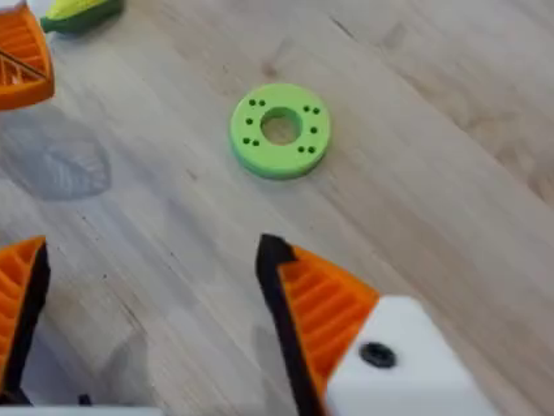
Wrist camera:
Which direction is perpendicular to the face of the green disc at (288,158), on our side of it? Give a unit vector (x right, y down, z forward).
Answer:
(0.15, -0.29, -0.94)
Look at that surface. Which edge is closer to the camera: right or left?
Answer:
the left edge
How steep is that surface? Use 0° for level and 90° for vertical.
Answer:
1°
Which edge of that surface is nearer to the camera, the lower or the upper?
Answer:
the lower edge
